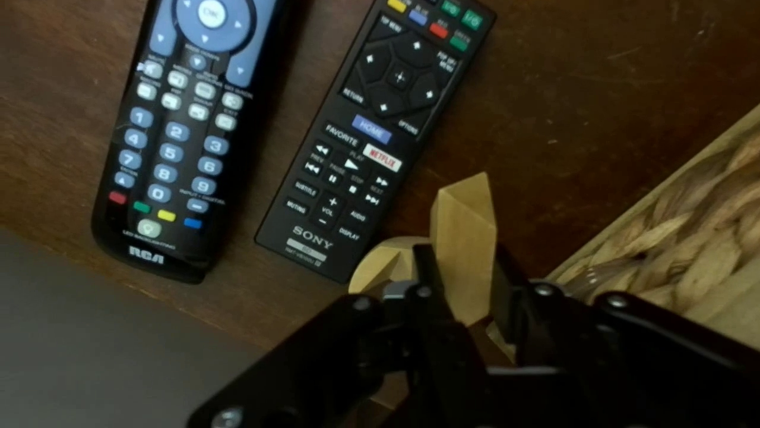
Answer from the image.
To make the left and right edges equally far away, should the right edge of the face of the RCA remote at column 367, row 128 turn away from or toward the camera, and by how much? turn it toward the camera by 1 deg
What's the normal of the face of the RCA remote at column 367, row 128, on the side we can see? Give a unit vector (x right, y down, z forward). x=0.04, y=0.29, z=-0.96
